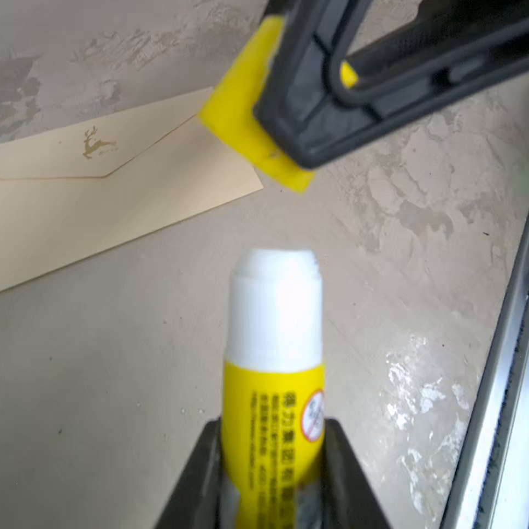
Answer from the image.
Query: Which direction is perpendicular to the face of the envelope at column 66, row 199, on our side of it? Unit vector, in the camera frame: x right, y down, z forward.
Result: x=0.12, y=-0.33, z=-0.94
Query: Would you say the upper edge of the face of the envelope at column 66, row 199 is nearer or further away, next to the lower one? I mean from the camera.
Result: Further away
